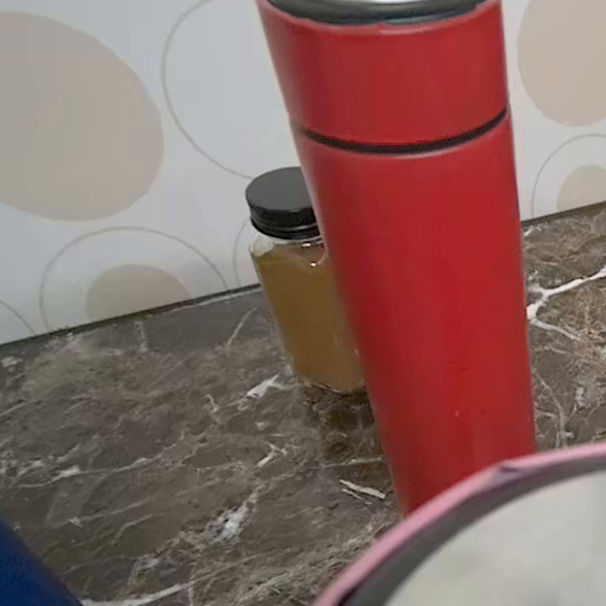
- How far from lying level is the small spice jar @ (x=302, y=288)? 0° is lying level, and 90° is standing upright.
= 86 deg
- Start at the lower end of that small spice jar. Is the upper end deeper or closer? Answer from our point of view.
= closer
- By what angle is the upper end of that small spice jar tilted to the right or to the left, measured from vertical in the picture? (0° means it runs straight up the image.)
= left by 16 deg
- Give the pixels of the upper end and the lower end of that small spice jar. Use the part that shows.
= (x=268, y=170) and (x=333, y=397)
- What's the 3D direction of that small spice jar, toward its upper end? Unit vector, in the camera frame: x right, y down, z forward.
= (-0.21, -0.84, -0.50)
